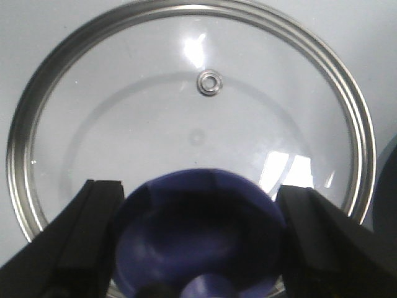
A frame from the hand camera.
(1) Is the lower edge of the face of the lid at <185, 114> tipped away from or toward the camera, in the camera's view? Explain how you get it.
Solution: Normal (right, down, forward): (0.03, 0.30, -0.95)
Result: Away from the camera.
